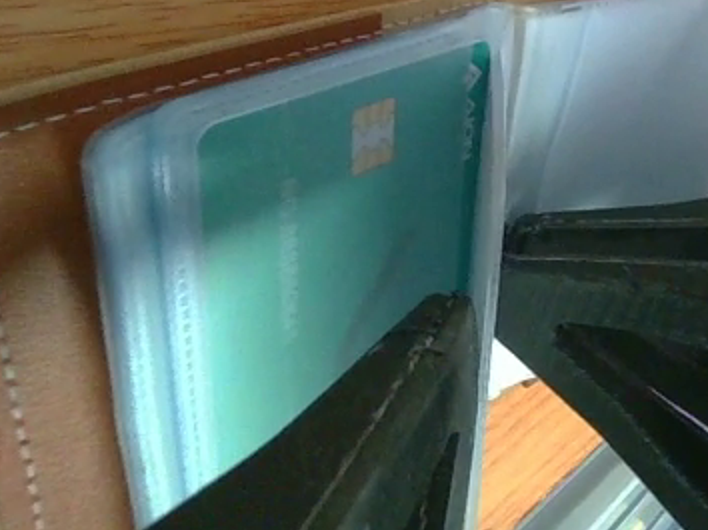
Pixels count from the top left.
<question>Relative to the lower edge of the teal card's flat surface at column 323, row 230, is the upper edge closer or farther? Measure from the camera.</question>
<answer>Closer</answer>
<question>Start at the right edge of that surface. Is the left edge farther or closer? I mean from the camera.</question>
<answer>Closer</answer>
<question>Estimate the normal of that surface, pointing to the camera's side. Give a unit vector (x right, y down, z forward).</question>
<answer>(0.66, 0.41, -0.63)</answer>
